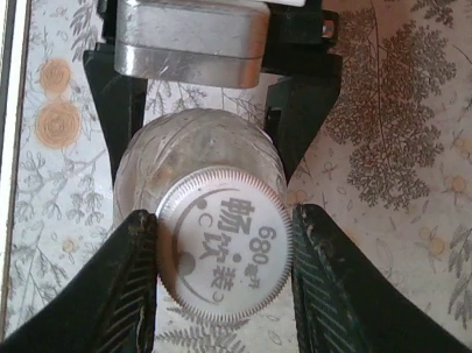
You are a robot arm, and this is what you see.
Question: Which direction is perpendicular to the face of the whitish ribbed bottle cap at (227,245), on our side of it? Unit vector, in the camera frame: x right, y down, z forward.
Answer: (0.09, 0.18, -0.98)

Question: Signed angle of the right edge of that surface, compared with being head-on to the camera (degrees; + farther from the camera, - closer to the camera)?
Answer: 4

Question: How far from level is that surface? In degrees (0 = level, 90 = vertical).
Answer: 12°

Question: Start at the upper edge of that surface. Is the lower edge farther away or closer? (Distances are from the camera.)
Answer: Farther away

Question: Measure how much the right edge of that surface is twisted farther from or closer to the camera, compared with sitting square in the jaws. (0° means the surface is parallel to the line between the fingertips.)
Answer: Farther by 3°

